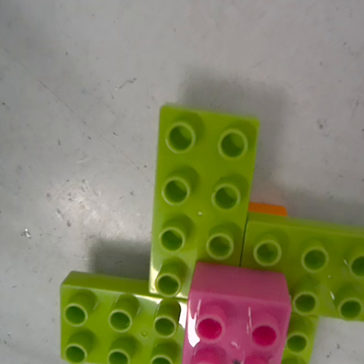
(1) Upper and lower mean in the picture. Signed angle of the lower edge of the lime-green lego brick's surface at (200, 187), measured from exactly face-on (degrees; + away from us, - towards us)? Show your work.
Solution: Normal (right, down, forward): (-0.13, 0.26, -0.96)
Result: 16
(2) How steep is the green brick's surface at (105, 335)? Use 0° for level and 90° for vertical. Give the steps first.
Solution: Normal (right, down, forward): (-0.15, 0.28, -0.95)
Up: (-0.15, 0.28, -0.95)
Result: 1 deg.
